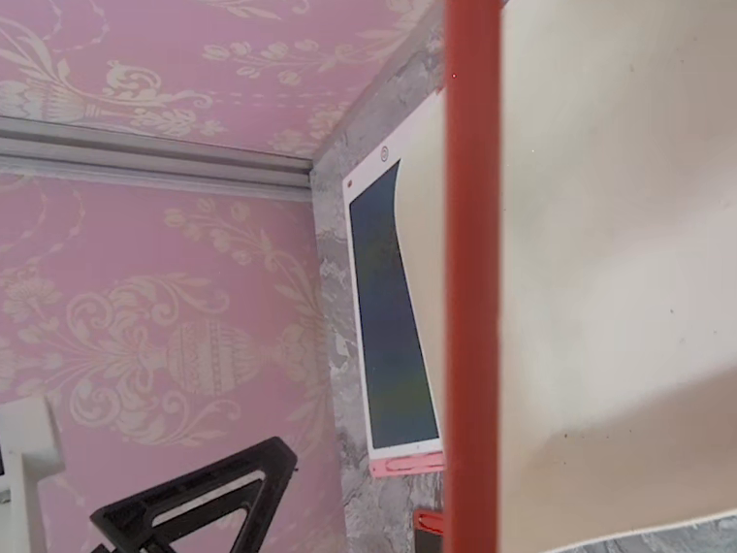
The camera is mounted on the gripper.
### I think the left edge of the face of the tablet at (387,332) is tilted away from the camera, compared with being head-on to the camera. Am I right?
yes

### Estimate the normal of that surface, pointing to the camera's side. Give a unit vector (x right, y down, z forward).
x=-0.89, y=-0.03, z=-0.45

